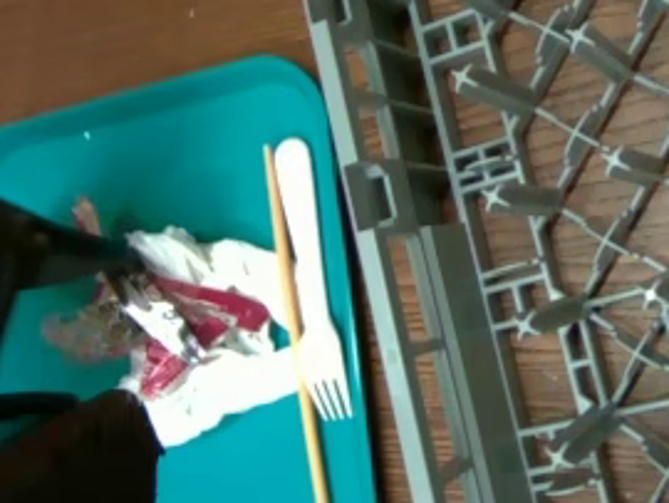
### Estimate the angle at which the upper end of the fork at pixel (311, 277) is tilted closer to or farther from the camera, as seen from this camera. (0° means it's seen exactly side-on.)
4 deg farther.

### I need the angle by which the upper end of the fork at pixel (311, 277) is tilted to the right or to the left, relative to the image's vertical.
8 deg left.

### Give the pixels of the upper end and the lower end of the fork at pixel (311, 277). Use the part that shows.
(291, 139) and (332, 421)

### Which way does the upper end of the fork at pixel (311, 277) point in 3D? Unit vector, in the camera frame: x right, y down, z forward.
(-0.16, -0.98, 0.09)

